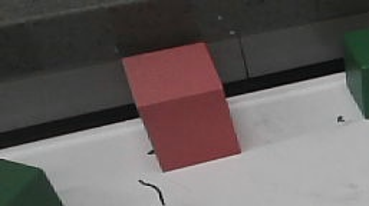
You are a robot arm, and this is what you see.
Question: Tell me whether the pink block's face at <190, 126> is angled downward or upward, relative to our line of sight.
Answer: Down.

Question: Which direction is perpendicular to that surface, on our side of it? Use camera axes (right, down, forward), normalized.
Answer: [0.18, 0.57, -0.80]

